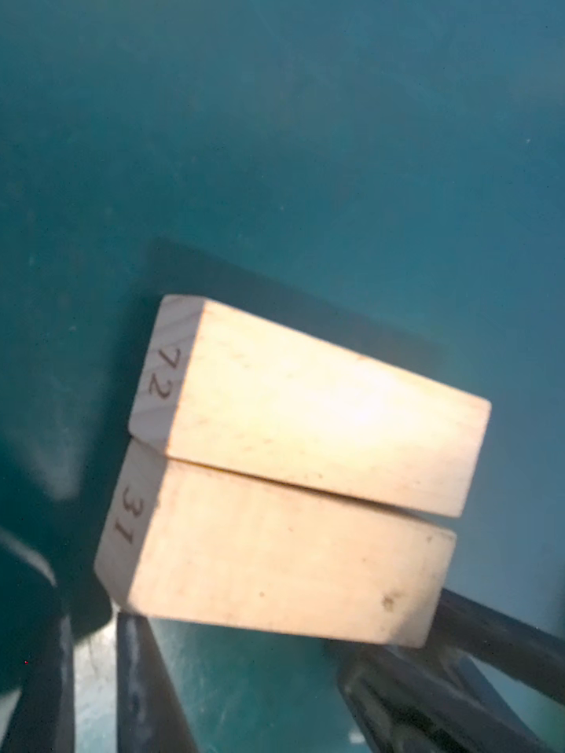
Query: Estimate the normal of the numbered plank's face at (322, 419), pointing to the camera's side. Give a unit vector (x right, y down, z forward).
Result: [0.64, 0.16, -0.75]
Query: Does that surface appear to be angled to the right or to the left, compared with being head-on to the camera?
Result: right
